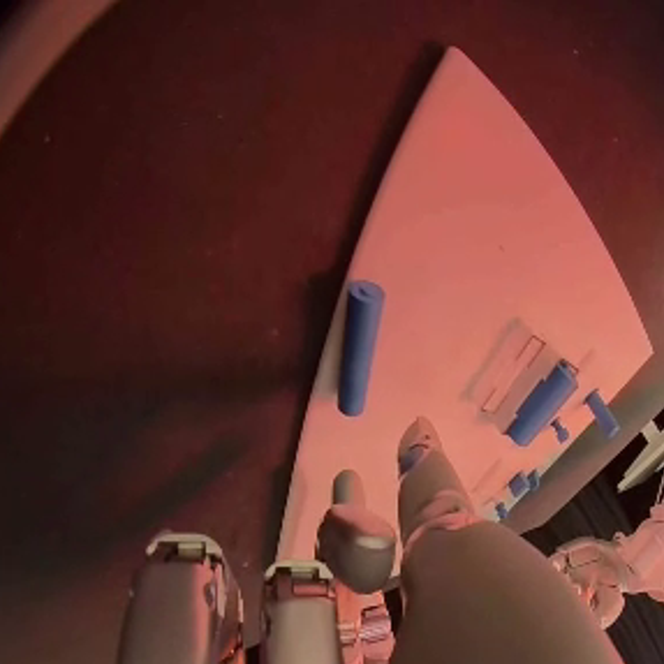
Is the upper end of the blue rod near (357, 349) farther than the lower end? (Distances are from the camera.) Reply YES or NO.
NO
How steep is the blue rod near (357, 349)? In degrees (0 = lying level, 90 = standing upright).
0 degrees.
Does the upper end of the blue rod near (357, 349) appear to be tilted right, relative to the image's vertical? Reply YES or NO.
YES
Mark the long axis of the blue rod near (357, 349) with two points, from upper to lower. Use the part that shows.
(368, 281) and (348, 415)
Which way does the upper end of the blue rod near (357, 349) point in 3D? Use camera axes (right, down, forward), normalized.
x=0.09, y=-0.85, z=-0.51
